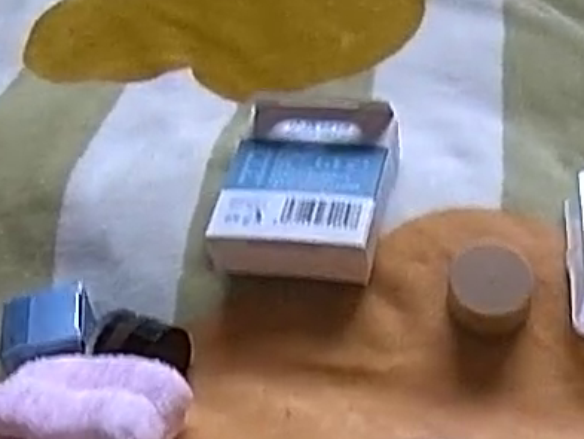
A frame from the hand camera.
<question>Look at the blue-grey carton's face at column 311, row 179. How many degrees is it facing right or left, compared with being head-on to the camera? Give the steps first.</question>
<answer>Normal (right, down, forward): (-0.14, -0.67, -0.73)
Result: 10 degrees left</answer>
